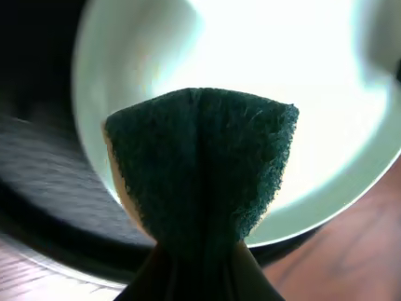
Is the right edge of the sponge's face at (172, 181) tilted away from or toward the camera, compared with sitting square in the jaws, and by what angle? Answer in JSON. {"direction": "toward", "degrees": 1}
